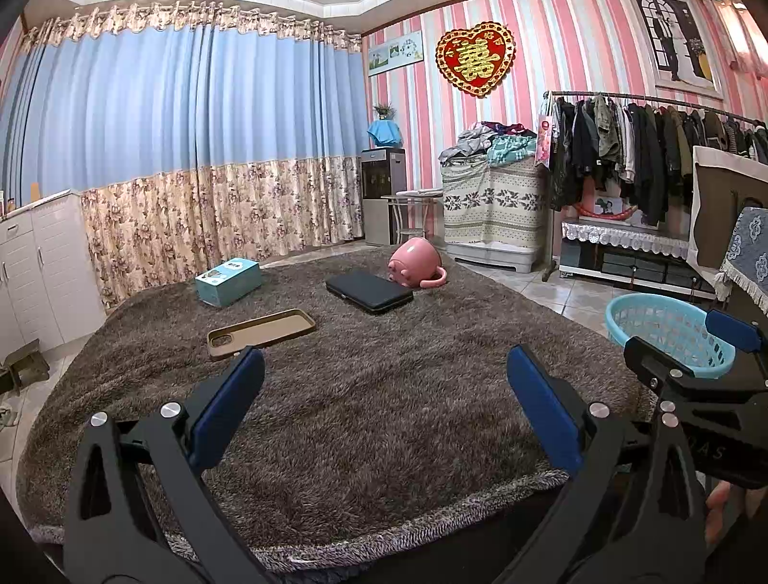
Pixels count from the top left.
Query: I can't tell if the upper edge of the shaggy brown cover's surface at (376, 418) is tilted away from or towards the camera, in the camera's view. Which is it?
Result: away from the camera
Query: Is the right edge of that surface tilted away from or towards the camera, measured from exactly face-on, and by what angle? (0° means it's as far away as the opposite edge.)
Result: 5° towards the camera
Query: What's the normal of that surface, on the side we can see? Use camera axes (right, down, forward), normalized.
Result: (-0.05, -0.93, -0.37)
